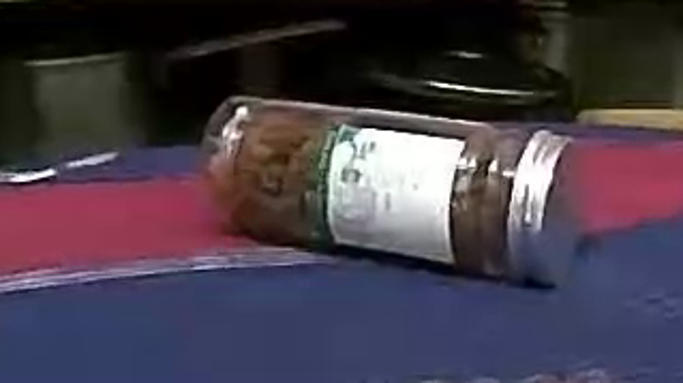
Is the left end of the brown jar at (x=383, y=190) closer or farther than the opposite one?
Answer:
Farther
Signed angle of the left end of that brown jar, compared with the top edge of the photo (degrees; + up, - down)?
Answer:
7
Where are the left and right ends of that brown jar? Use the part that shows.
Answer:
(x=199, y=169) and (x=566, y=213)
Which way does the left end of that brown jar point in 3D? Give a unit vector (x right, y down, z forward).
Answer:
(-0.88, -0.10, 0.46)
